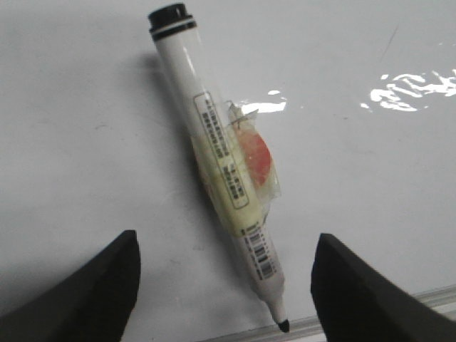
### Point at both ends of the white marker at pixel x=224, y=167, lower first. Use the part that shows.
x=286, y=332 and x=164, y=7

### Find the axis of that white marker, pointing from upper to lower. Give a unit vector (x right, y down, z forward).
(0.33, 0.88, 0.36)

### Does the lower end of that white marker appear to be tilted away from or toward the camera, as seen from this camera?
Away from the camera.

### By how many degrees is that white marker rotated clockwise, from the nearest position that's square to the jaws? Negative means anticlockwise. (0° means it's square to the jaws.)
-21

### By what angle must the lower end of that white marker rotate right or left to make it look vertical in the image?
Turn it left by 20°.

